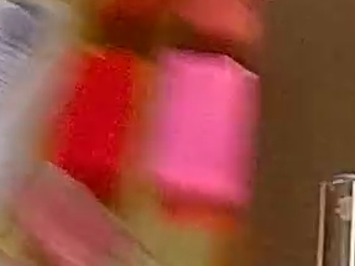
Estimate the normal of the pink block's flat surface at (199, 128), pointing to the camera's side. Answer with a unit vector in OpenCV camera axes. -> (-0.05, -0.65, -0.76)
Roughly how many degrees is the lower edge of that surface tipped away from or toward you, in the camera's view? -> 41° toward
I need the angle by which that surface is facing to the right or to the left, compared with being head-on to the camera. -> 2° left
